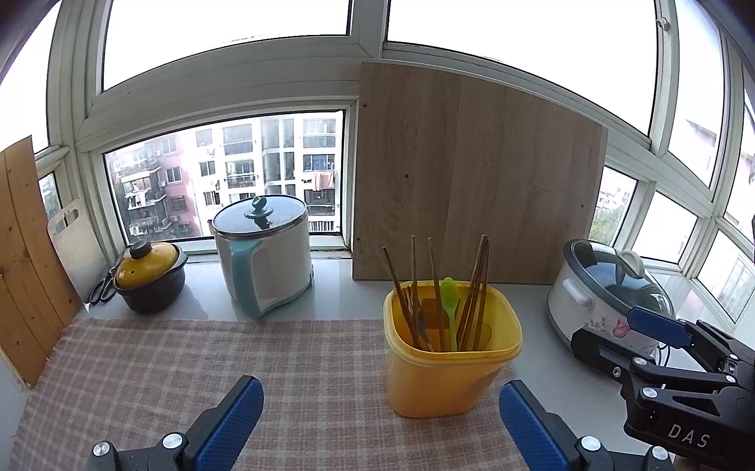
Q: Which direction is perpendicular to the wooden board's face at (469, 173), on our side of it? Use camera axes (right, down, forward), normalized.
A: (0.08, 0.31, -0.95)
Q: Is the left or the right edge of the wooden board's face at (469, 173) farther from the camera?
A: the right edge
